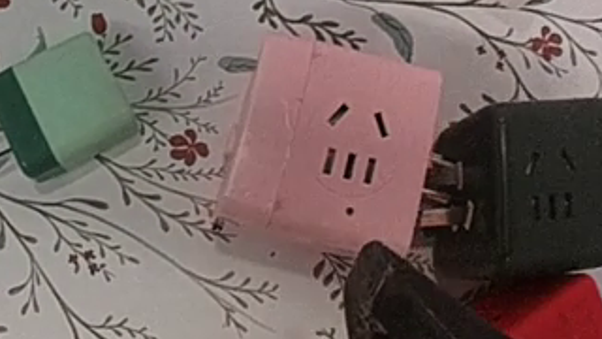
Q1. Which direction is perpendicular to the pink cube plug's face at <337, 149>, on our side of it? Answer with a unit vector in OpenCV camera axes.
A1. [0.17, -0.13, -0.98]

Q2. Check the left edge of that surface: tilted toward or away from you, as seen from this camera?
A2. toward me

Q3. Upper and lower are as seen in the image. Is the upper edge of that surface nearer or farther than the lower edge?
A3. farther

